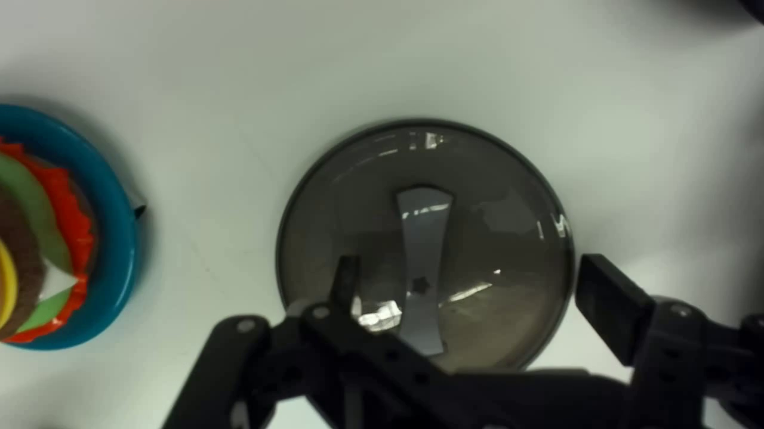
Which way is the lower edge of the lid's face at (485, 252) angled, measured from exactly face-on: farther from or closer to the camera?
farther
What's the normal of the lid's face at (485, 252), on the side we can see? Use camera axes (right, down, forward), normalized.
x=-0.09, y=0.21, z=-0.97
